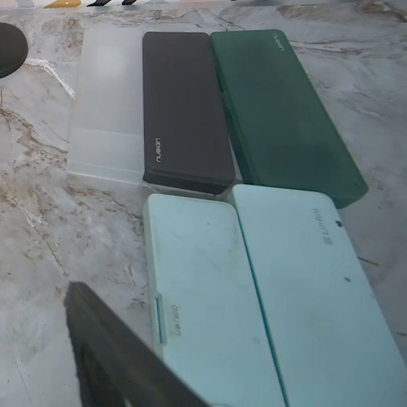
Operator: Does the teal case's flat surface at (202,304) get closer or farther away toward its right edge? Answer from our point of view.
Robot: farther away
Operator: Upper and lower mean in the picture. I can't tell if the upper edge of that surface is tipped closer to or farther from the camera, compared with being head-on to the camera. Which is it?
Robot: farther from the camera
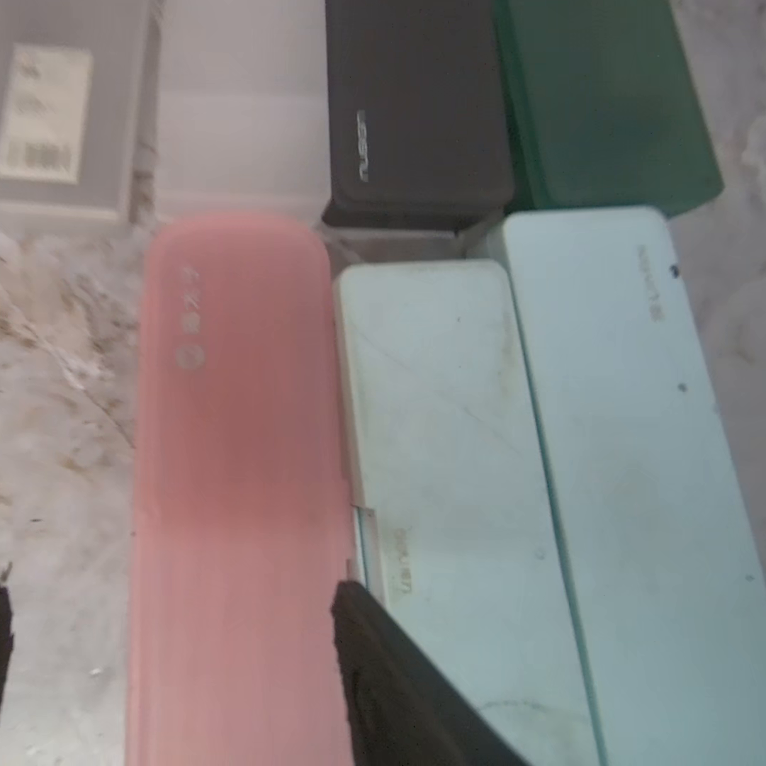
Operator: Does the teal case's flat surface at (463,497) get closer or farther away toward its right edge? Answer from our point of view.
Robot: farther away
